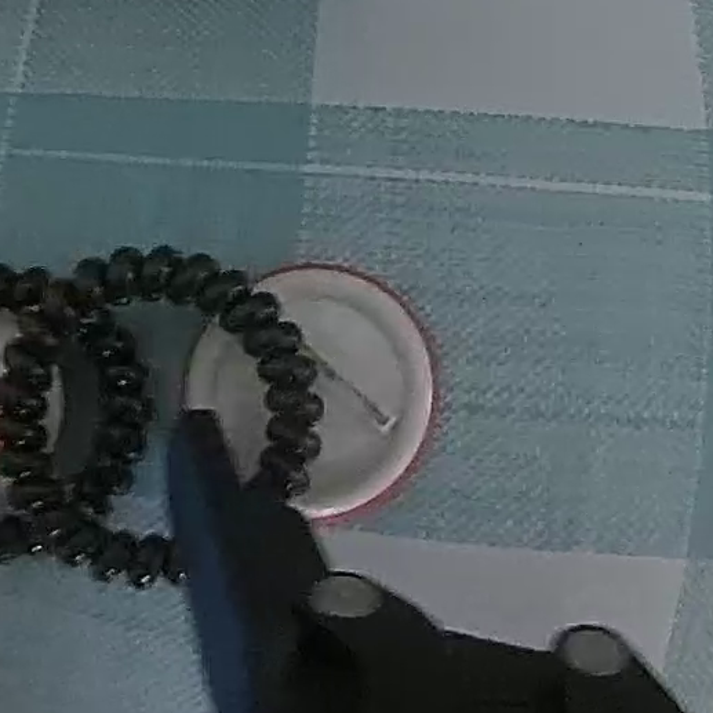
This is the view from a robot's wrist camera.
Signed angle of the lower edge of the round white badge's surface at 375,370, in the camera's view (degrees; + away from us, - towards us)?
-6
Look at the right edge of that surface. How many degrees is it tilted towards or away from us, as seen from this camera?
Towards us by 1°.
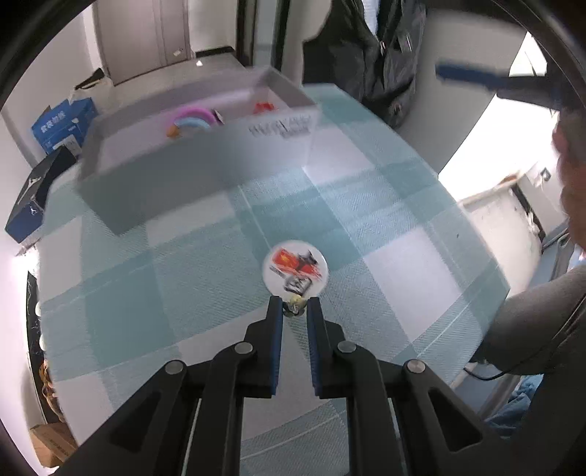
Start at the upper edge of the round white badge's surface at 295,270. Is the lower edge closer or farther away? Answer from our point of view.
Closer.
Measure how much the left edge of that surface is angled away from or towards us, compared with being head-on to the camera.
Towards us by 3°.
